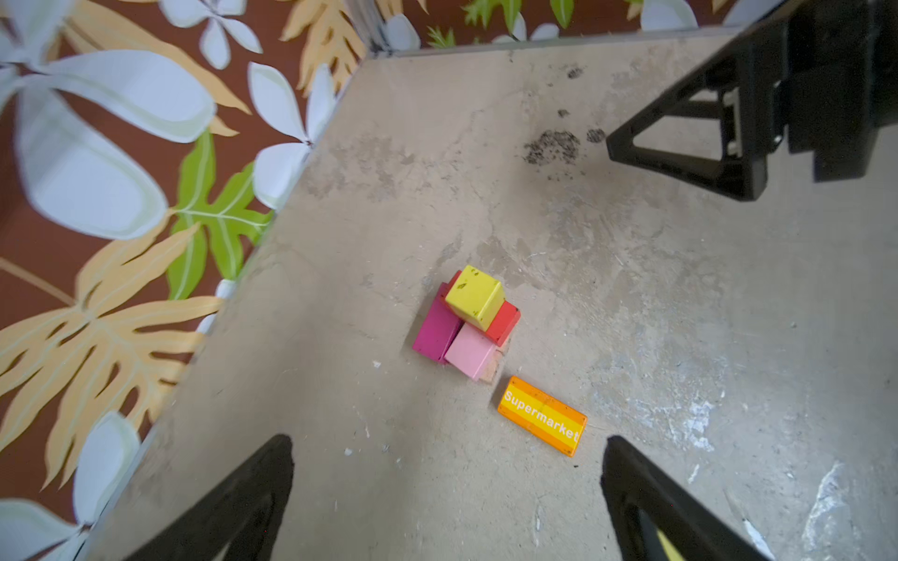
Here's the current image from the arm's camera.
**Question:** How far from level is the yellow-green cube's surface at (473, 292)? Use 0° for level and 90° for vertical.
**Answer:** 2 deg

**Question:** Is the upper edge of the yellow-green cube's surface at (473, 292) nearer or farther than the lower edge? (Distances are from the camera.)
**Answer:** farther

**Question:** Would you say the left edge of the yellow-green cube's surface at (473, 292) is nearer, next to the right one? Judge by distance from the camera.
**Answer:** no

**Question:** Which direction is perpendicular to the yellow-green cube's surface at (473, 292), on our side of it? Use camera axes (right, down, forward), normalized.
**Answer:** [-0.25, -0.38, -0.89]

